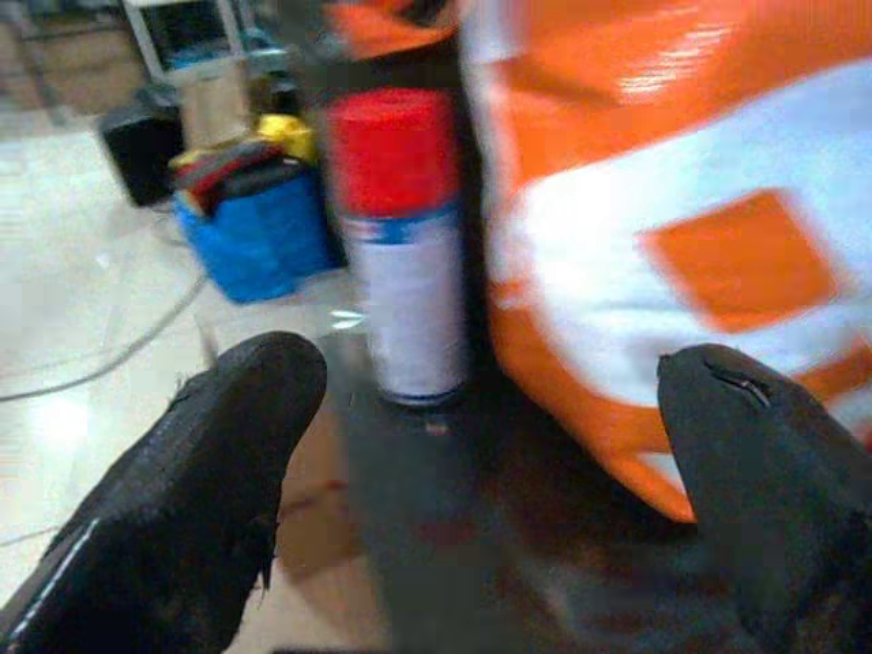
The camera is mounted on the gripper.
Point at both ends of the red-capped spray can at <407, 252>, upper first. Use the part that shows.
<385, 88> and <428, 405>

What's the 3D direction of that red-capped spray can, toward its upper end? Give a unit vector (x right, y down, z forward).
x=-0.09, y=-0.79, z=-0.61

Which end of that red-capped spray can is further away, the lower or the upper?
the lower end

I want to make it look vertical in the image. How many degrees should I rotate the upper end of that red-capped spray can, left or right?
turn it 8° right

